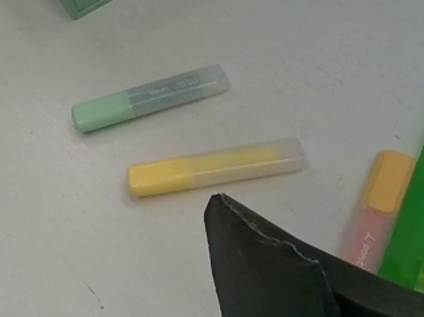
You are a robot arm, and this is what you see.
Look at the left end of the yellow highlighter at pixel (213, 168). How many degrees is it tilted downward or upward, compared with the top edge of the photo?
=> 9 degrees down.
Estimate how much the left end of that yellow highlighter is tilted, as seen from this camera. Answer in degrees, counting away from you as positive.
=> -5
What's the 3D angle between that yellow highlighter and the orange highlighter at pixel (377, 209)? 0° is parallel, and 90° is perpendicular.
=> 55 degrees.
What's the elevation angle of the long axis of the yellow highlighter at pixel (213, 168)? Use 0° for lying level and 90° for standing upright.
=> 4 degrees.
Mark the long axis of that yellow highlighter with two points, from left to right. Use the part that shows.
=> (128, 182) and (305, 153)
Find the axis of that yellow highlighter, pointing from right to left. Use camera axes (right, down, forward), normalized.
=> [-0.98, 0.17, -0.09]
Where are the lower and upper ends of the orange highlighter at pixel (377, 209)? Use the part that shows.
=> (355, 265) and (399, 152)
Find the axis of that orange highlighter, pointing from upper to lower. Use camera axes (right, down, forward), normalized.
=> [-0.40, 0.86, -0.30]
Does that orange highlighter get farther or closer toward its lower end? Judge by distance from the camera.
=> Closer.
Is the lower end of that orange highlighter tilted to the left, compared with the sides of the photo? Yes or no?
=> Yes.
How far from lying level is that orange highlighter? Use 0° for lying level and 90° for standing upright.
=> 6 degrees.
